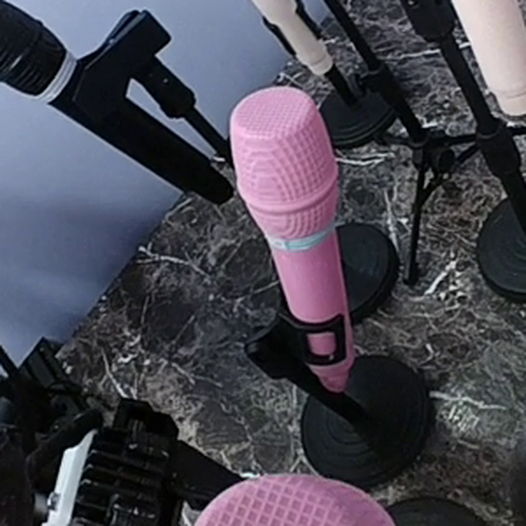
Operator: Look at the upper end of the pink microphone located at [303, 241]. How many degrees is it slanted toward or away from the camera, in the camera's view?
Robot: 53° toward the camera
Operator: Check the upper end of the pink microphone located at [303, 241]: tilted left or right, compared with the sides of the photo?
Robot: left
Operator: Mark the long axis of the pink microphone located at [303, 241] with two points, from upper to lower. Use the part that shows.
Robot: [264, 90] and [342, 392]
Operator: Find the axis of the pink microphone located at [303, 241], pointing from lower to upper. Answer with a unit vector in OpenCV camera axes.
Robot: x=-0.21, y=-0.62, z=-0.76
